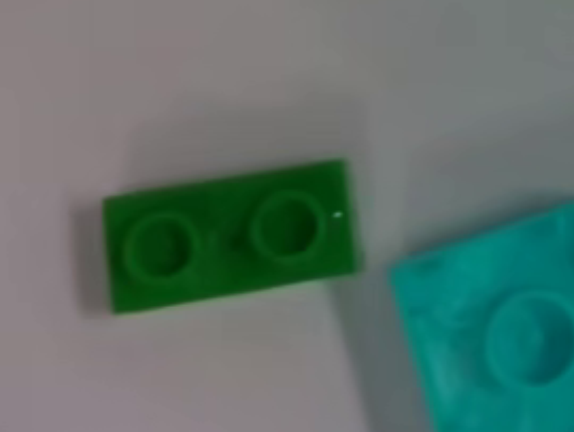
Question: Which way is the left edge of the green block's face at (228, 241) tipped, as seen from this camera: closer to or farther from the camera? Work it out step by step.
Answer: Normal (right, down, forward): [-0.14, 0.01, -0.99]
Result: Farther.

